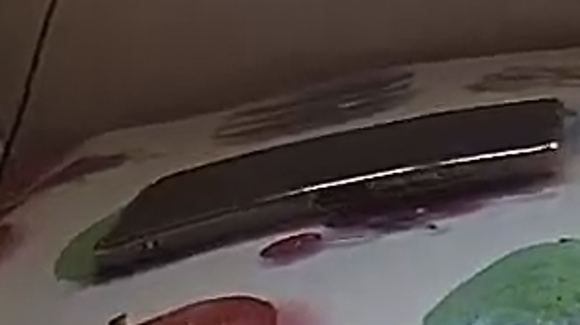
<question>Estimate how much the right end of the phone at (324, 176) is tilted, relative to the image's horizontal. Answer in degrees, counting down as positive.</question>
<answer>-12</answer>
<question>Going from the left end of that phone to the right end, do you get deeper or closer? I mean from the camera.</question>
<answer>Closer.</answer>
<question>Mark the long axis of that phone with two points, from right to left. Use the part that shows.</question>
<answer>(563, 137) and (90, 241)</answer>
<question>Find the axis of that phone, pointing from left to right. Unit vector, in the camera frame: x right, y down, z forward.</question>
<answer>x=0.96, y=-0.16, z=-0.22</answer>
